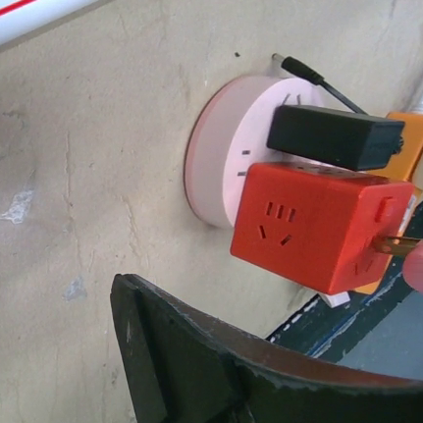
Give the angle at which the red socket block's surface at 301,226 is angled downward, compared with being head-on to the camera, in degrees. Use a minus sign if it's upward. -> 4
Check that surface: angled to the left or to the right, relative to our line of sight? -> Left
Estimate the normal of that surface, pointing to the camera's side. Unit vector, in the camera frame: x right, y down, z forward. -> [-0.60, 0.05, -0.80]
